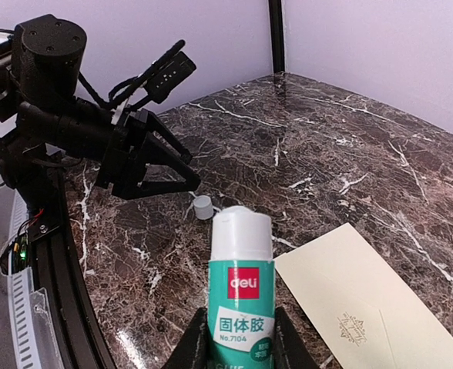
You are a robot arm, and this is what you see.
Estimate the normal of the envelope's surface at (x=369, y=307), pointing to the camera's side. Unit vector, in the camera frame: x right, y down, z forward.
(-0.13, -0.76, -0.64)
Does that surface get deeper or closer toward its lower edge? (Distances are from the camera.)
Closer.
